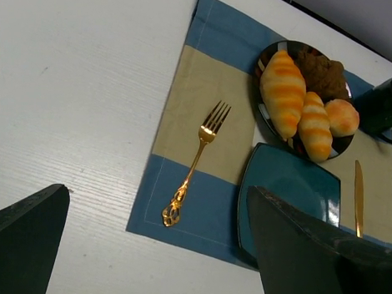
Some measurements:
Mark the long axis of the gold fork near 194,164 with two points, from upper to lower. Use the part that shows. 222,101 and 166,226
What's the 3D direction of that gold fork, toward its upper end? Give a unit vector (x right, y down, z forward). [0.38, -0.81, 0.44]
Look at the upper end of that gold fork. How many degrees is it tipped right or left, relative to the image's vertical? right by 24 degrees
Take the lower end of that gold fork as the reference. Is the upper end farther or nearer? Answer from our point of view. farther
